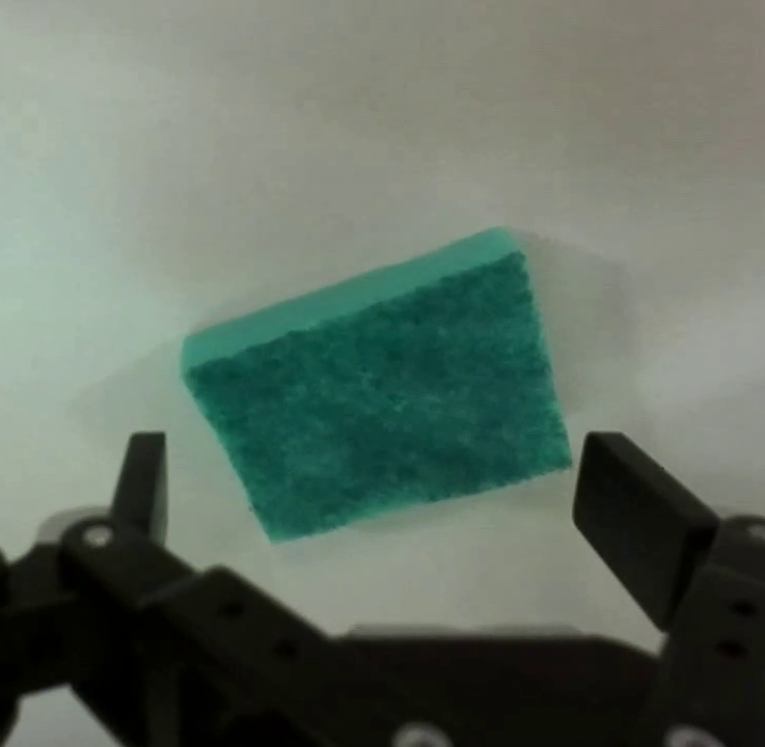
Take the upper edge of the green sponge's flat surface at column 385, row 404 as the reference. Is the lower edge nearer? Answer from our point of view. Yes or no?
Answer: no
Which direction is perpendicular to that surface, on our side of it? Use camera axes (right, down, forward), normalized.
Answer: [0.14, 0.46, -0.88]
